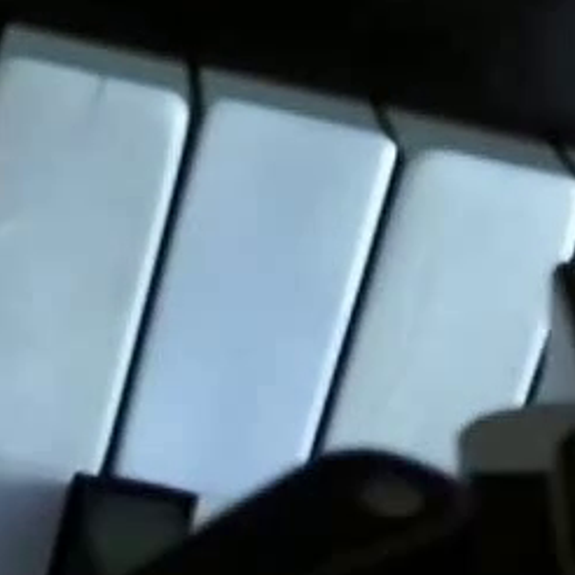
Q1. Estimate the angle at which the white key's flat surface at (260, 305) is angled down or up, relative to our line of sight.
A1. Down by 21°

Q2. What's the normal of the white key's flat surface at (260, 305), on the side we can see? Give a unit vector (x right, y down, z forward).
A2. (0.09, 0.36, -0.93)

